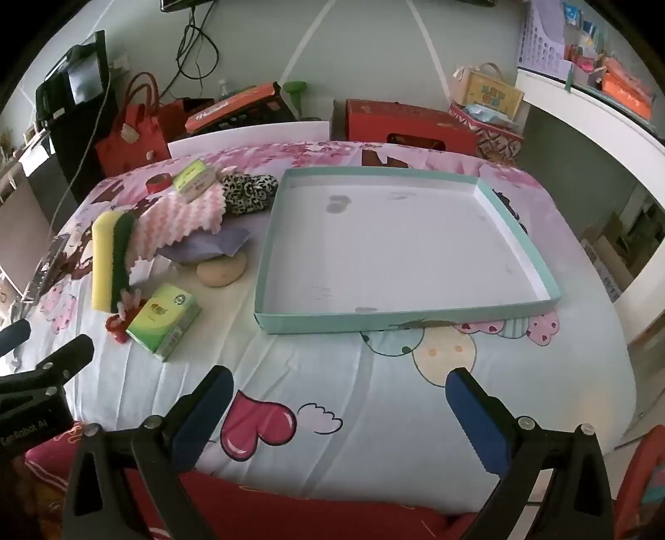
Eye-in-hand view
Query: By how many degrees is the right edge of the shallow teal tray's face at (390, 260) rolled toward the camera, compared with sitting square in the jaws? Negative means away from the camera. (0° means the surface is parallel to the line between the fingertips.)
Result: 0
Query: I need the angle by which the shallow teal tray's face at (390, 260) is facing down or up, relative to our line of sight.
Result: 44 deg up.
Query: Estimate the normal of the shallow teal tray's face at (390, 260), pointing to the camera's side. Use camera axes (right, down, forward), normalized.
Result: x=-0.01, y=-0.66, z=-0.75
